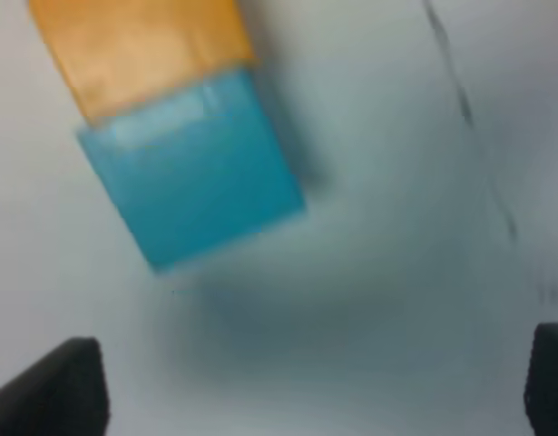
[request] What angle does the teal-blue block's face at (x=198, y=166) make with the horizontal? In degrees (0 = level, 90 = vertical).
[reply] 1 degree
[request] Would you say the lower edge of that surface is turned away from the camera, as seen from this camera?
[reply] Yes
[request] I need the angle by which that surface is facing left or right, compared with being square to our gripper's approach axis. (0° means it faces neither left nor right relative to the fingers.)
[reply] Right by 4 degrees
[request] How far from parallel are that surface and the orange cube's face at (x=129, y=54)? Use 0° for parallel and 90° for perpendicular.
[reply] 0 degrees
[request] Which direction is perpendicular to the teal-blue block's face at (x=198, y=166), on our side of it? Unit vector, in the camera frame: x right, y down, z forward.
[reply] [0.05, 0.24, -0.97]
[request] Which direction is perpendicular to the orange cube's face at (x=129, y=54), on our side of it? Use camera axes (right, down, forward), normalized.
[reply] [0.04, 0.24, -0.97]
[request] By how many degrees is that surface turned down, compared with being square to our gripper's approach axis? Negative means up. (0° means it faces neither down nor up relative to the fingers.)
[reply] -8
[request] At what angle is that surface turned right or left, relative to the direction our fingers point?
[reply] Right by 3 degrees
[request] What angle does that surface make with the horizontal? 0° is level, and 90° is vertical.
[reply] 1 degree
